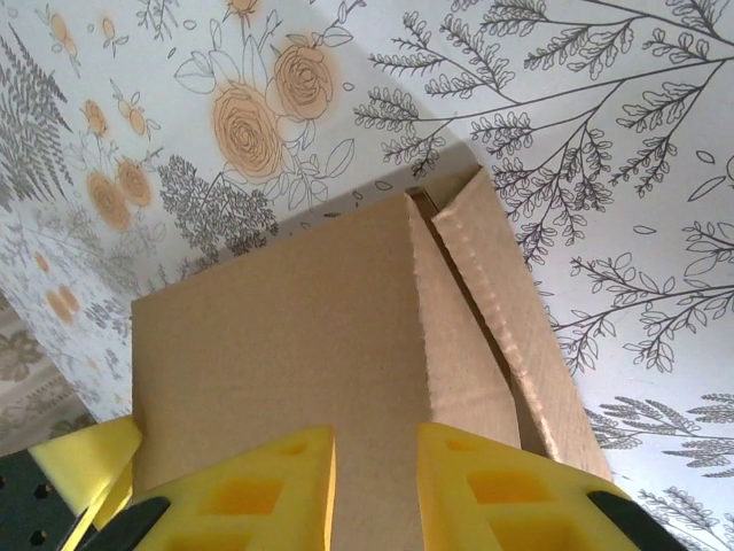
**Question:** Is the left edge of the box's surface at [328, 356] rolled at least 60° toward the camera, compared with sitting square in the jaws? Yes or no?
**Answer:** no

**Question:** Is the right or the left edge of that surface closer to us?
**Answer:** right

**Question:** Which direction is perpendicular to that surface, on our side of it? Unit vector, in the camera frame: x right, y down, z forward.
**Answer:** (-0.70, -0.09, -0.71)

